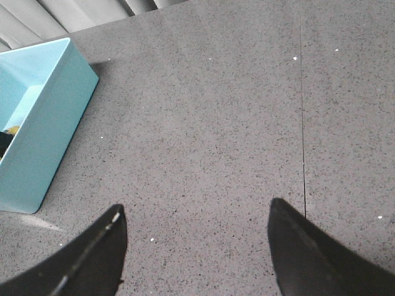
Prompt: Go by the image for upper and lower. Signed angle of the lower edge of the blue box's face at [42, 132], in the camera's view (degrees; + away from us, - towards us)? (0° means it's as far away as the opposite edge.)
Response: 1

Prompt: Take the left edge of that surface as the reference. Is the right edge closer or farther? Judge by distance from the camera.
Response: Farther

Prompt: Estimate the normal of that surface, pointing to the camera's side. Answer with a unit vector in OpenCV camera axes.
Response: x=0.94, y=0.04, z=-0.35

